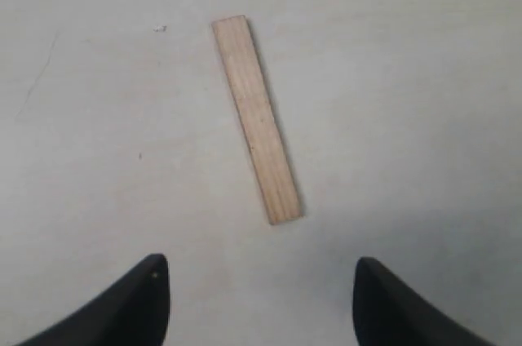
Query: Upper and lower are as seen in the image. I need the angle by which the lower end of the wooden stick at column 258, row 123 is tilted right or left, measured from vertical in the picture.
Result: Right by 16°
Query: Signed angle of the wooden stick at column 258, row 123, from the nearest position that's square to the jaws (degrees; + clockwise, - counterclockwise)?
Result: -17
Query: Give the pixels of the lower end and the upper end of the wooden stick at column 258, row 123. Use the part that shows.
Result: column 286, row 221 and column 229, row 17
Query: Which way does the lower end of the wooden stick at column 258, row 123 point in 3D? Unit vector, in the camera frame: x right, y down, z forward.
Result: x=0.27, y=0.96, z=0.02
